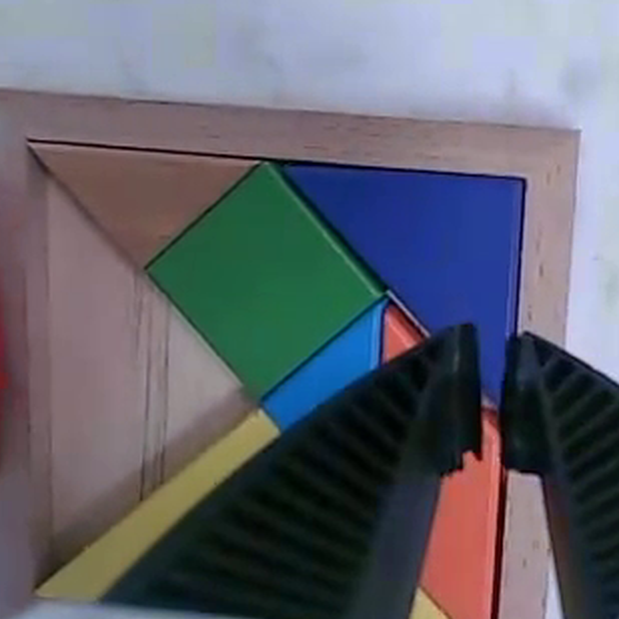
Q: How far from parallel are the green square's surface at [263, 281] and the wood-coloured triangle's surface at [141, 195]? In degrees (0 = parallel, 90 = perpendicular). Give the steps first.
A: Normal (right, down, forward): [-0.33, 0.24, -0.91]
Other normal: [-0.36, 0.22, -0.91]
Result: 2 degrees
